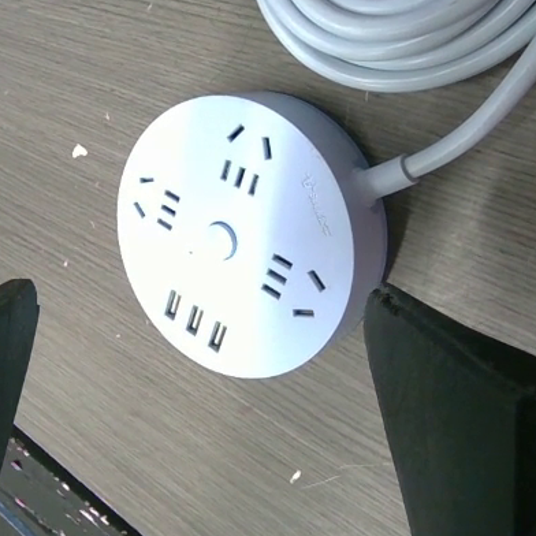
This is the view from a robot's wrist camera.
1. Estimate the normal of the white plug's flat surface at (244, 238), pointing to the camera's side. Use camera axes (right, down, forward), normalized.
[-0.52, 0.25, -0.82]
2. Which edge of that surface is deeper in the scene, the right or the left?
The left edge.
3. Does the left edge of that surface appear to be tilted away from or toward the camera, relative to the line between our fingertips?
Away from the camera.
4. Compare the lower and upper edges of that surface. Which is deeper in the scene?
The lower edge.
